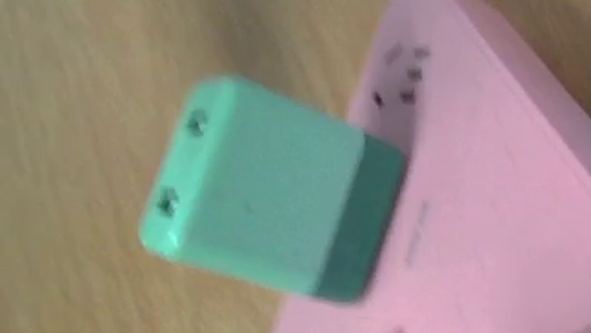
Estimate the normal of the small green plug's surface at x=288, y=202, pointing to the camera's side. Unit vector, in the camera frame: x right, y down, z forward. [0.39, 0.03, -0.92]
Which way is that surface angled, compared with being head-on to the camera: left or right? right
